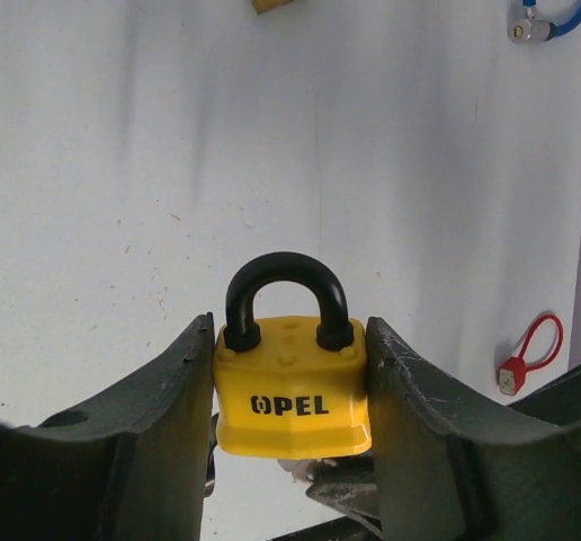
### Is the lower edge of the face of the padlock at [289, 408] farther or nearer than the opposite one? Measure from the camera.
farther

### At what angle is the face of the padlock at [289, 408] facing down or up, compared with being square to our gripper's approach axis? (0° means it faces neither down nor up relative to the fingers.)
up by 31°

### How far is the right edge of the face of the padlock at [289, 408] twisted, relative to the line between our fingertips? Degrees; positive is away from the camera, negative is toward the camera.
-1

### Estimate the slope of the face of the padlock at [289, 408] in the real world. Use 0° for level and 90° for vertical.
38°

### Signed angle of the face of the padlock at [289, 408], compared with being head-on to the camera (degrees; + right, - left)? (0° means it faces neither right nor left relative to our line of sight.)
-2

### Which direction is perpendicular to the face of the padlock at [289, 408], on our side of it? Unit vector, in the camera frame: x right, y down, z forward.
x=-0.03, y=0.32, z=-0.95

